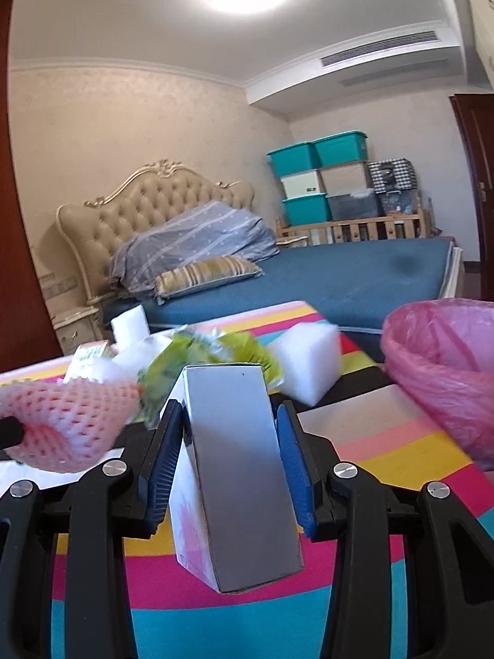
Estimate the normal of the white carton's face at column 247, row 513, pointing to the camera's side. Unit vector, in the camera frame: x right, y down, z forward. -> (0.28, -0.56, -0.78)
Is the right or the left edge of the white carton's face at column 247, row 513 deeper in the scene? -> Right.
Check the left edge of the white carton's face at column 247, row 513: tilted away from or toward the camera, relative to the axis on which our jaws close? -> Toward.
